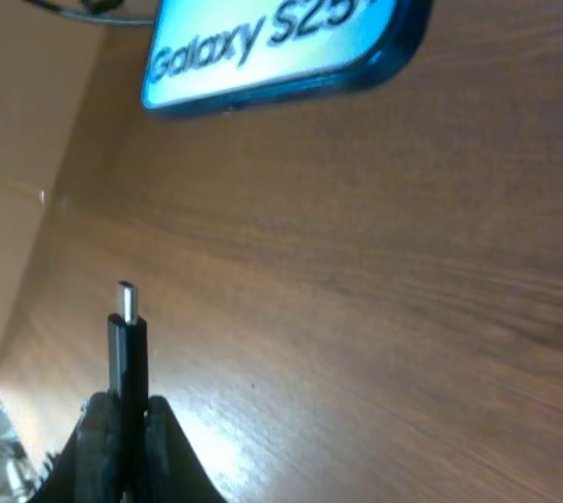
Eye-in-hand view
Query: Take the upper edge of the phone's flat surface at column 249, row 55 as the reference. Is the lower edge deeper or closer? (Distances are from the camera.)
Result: closer
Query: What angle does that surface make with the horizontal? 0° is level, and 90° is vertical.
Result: 5 degrees
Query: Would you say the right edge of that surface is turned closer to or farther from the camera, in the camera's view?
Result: closer
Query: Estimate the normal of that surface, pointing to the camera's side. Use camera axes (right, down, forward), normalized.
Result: [-0.61, -0.18, -0.77]
